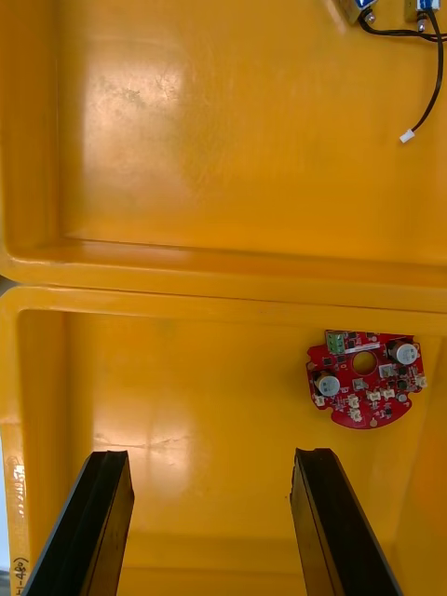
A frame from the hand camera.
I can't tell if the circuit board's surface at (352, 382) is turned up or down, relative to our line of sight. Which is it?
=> Down.
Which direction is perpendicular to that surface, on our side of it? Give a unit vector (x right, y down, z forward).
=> [0.02, 0.08, -1.00]
